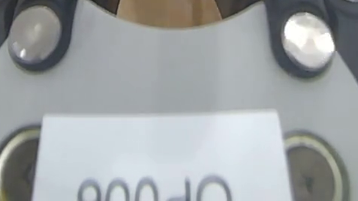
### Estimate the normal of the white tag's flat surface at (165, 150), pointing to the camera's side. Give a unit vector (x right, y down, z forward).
[0.01, -0.14, -0.99]

